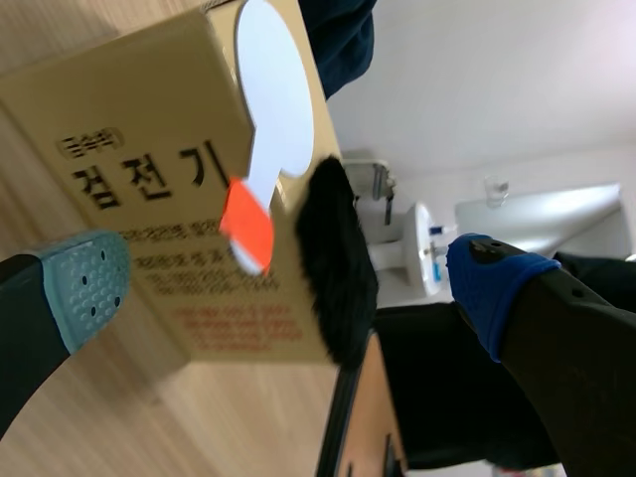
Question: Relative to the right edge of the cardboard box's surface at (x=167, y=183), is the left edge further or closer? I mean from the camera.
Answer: Further

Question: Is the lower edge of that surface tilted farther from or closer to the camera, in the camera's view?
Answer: Farther from the camera

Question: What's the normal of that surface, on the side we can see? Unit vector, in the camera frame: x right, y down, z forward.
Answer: (-0.23, 0.60, -0.77)

